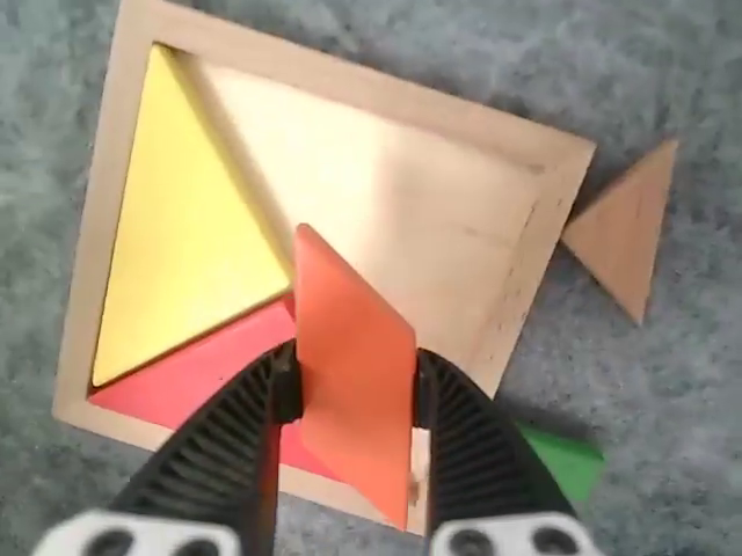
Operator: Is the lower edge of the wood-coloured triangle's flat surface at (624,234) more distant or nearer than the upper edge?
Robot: more distant
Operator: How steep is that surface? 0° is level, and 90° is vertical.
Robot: 7°
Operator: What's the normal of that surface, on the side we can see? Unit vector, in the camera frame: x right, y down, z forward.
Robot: [-0.16, 0.30, -0.94]
